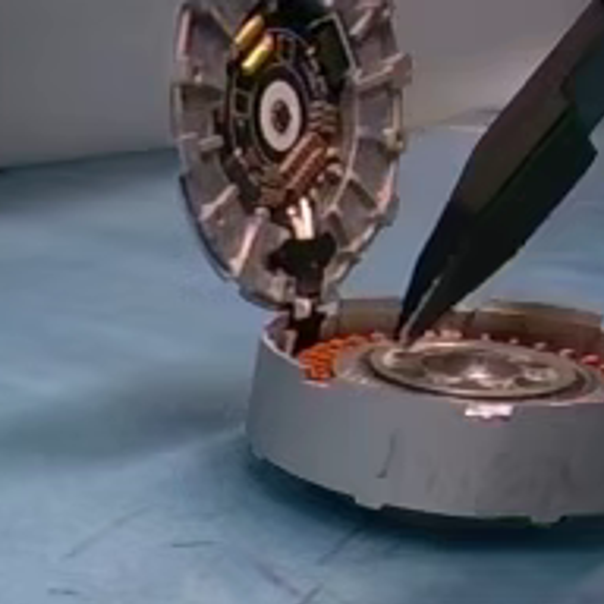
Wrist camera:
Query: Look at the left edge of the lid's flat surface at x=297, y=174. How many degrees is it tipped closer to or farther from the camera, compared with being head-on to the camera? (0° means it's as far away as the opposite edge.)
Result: Closer to the camera by 13 degrees
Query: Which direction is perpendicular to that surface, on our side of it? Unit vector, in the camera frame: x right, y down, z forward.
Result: x=0.24, y=-0.04, z=-0.97
